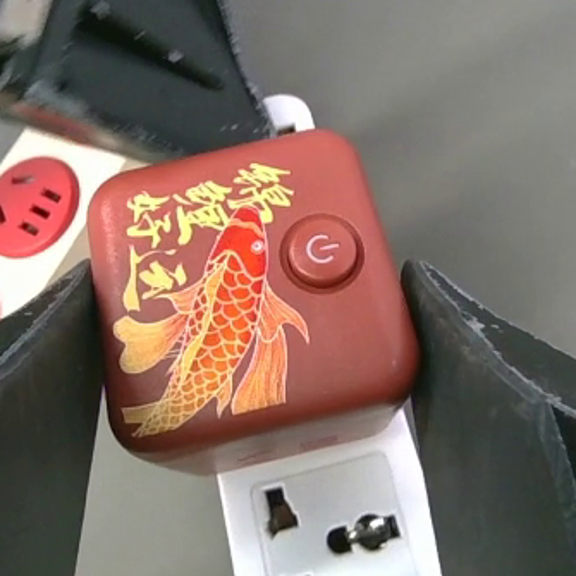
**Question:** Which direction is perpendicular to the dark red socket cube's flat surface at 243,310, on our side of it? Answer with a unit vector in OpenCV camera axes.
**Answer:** [0.01, -0.21, -0.98]

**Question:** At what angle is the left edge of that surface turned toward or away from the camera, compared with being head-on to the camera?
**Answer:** away from the camera by 3°

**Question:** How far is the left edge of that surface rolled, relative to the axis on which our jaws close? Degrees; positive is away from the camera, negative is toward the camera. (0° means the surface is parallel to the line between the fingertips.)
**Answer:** 1

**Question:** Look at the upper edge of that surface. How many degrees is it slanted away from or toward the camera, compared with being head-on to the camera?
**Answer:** away from the camera by 10°

